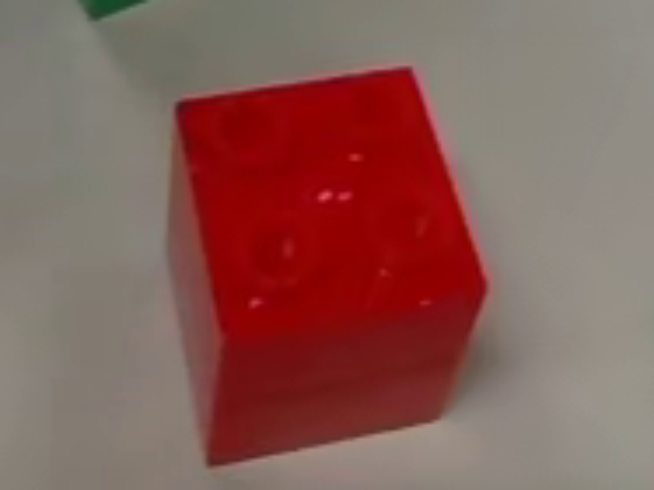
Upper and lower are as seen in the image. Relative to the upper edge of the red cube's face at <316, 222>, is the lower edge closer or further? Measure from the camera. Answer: closer
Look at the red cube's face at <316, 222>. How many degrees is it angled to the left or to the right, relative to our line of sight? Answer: right by 7 deg
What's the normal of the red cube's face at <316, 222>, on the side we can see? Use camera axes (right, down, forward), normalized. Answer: x=0.11, y=-0.39, z=-0.91
